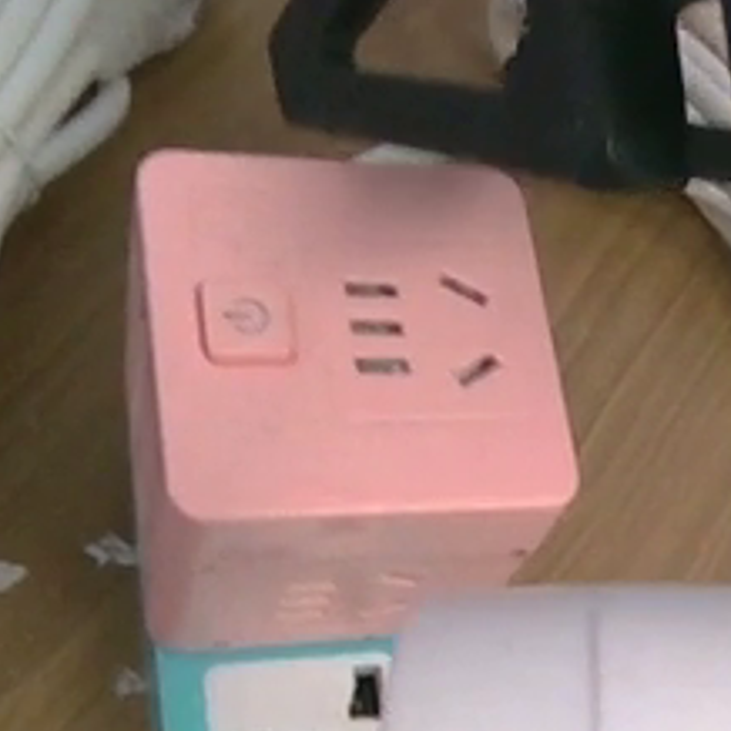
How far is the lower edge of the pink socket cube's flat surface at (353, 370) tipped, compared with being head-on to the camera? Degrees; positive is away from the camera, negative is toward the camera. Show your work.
Normal (right, down, forward): x=0.19, y=-0.48, z=-0.86
Result: -29
